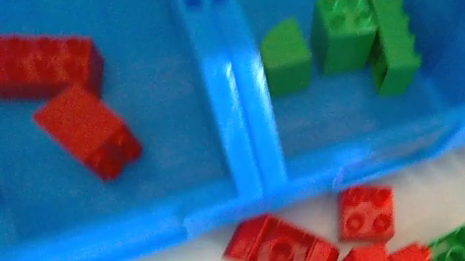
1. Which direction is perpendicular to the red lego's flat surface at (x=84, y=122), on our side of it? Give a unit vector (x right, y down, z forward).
(-0.07, -0.42, -0.90)
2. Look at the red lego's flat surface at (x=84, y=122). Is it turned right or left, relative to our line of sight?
Left
